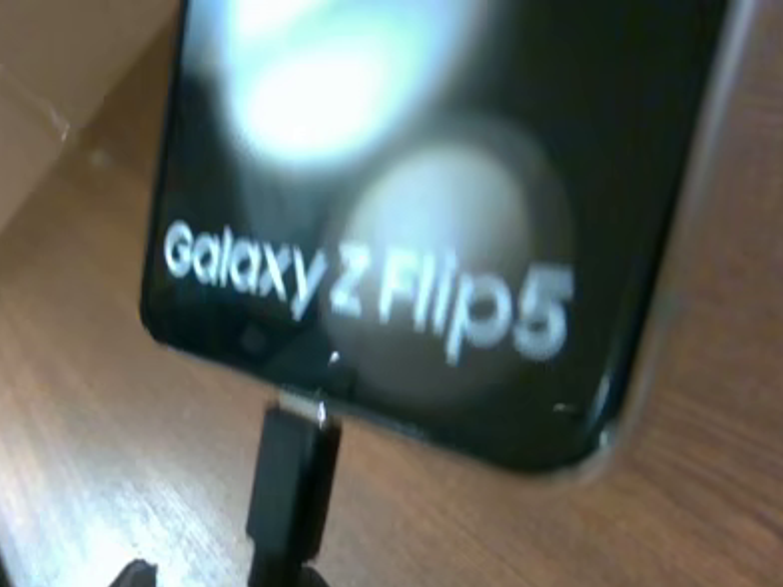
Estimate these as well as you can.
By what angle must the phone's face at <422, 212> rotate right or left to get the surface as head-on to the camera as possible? Turn it 31 degrees right
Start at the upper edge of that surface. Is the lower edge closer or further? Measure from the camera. Closer
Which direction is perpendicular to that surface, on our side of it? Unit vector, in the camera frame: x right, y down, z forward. [-0.54, -0.10, -0.84]
